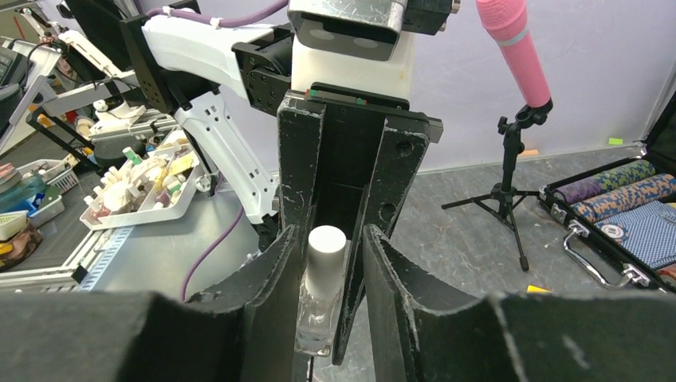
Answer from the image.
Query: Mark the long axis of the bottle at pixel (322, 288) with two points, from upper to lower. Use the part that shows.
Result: (329, 226) and (313, 356)
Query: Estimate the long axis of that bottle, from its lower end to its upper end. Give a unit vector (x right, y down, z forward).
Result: [0.11, -0.87, -0.49]
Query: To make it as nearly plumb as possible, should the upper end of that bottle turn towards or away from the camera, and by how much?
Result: Turn it 4° towards the camera.
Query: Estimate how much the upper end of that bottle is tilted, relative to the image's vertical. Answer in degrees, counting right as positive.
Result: 7
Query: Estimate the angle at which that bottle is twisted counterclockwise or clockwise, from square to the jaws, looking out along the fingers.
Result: 7° clockwise.
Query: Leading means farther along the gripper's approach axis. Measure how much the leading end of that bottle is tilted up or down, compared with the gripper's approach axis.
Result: 69° up.
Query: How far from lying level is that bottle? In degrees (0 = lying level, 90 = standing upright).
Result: 70°.
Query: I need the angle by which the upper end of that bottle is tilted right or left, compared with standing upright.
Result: 19° right.
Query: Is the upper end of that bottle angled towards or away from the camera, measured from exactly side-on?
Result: Towards the camera.
